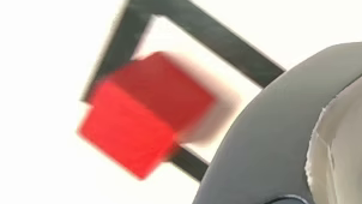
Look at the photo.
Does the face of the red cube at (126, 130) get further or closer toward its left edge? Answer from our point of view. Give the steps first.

Normal (right, down, forward): [-0.50, 0.41, -0.76]
Result: further

